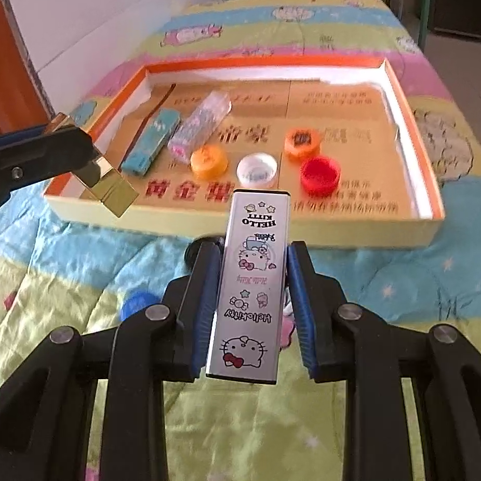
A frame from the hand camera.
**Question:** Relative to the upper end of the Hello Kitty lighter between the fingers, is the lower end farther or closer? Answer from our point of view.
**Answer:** Closer

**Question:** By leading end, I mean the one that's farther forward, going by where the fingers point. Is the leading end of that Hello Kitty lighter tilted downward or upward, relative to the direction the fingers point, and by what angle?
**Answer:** Up by 39 degrees

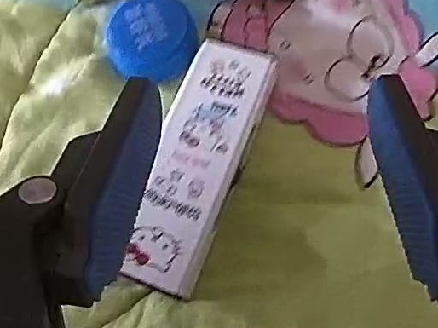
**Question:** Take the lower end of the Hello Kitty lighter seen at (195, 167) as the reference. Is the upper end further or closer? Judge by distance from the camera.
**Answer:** Further

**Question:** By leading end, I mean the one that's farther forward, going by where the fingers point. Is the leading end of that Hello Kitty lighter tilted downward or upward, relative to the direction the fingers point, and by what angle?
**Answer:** Up by 35 degrees

